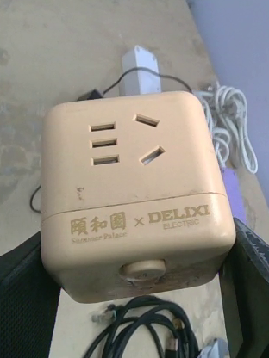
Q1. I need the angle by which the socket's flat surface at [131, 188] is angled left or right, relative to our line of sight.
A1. left by 3°

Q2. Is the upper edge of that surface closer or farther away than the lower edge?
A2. farther away

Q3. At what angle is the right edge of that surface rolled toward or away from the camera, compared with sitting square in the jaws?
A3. away from the camera by 2°

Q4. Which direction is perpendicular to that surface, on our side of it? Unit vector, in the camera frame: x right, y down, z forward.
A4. x=-0.04, y=-0.46, z=-0.89

